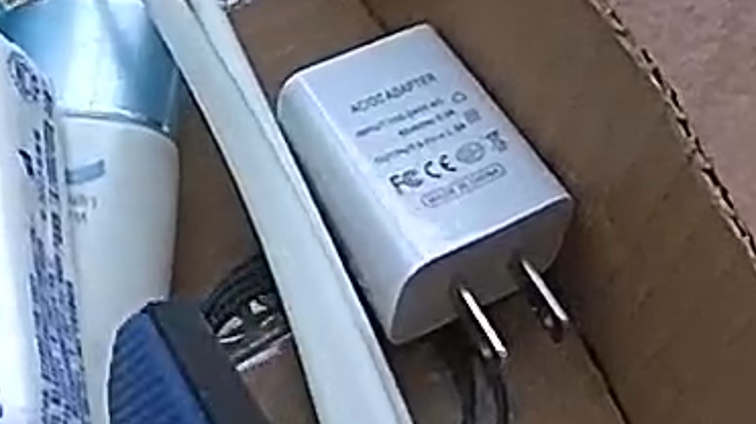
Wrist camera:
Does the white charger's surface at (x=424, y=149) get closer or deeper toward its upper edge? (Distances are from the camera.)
deeper
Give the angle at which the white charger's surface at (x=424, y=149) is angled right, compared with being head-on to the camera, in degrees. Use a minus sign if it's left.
9
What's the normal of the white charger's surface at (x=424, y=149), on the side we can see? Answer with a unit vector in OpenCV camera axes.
(0.10, -0.61, -0.79)
